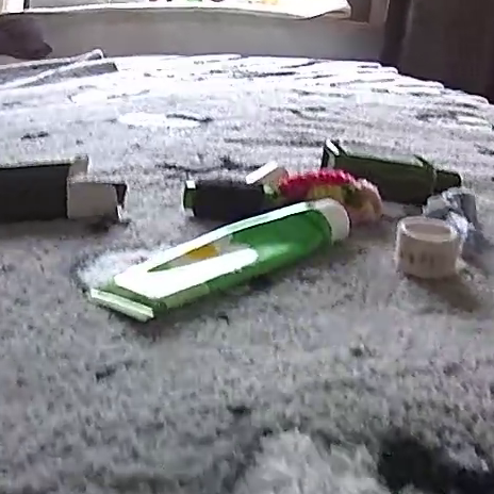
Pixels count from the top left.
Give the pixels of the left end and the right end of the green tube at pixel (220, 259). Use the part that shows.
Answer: (97, 313) and (347, 212)
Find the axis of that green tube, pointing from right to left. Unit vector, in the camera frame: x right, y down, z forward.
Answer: [-0.68, 0.27, -0.69]
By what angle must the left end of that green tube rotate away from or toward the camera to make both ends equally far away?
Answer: turn it 43° away from the camera
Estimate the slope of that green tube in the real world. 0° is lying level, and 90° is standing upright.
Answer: 2°
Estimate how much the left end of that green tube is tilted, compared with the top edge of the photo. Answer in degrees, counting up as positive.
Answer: -22
